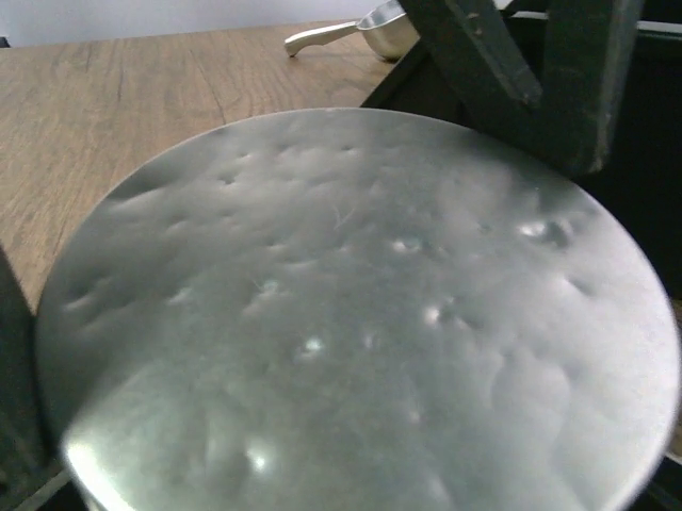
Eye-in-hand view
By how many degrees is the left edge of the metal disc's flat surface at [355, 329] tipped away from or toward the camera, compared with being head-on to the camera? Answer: toward the camera by 2°
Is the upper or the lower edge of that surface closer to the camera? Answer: the lower edge
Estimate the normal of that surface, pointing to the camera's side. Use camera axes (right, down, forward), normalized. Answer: (0.00, -0.71, -0.70)
